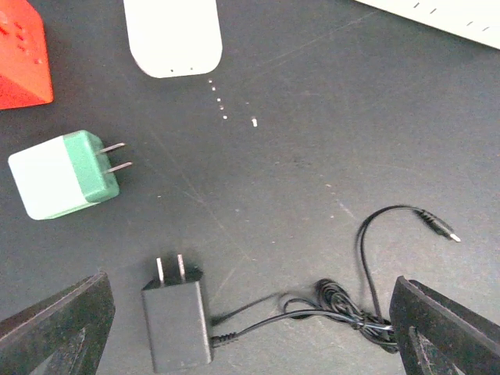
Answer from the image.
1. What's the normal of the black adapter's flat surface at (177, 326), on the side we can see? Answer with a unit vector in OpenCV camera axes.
x=0.09, y=-0.06, z=-0.99
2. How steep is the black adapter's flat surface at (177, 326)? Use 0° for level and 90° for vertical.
1°
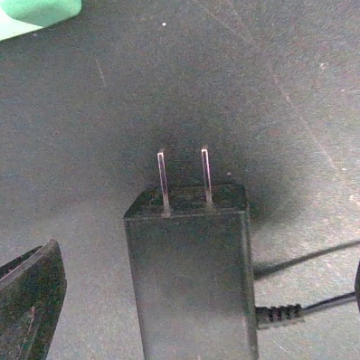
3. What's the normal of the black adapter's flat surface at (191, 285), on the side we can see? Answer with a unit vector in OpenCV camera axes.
x=-0.10, y=0.27, z=-0.96
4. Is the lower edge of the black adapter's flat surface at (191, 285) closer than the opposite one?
No
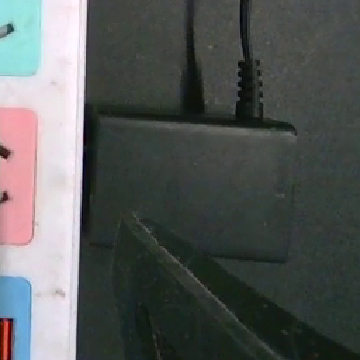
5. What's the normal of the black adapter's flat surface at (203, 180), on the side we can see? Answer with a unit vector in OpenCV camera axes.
x=0.30, y=0.18, z=-0.94
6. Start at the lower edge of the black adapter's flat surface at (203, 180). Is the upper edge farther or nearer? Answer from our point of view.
Nearer
